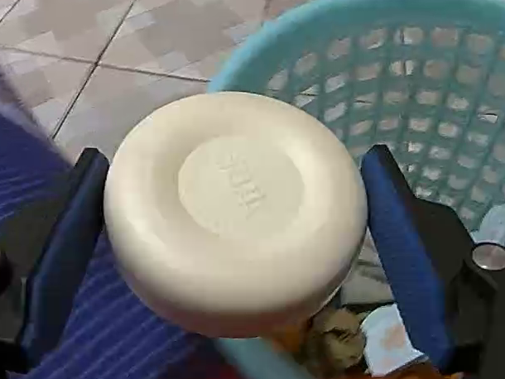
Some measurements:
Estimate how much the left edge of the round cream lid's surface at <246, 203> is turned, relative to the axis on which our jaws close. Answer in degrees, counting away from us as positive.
-3
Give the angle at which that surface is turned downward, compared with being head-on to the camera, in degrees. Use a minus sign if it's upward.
-30
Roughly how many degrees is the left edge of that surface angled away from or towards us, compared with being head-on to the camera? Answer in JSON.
{"direction": "towards", "degrees": 6}
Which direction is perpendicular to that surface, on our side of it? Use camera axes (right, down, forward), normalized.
(0.09, -0.52, -0.85)
